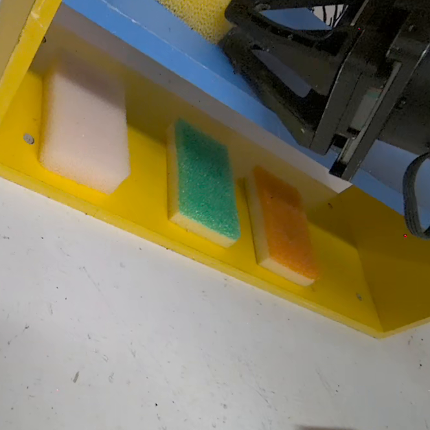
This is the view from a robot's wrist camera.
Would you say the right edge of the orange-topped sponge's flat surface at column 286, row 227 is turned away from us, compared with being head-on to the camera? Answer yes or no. yes
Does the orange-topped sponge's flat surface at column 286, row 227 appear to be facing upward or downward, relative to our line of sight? upward
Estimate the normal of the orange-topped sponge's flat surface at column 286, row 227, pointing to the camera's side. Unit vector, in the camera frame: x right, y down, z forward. [0.65, -0.51, -0.56]
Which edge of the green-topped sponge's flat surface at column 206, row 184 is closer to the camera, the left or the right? the left edge
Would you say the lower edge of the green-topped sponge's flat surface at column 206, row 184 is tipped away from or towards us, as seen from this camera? towards us
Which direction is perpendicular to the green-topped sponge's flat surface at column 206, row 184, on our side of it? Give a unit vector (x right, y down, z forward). [0.66, -0.51, -0.55]
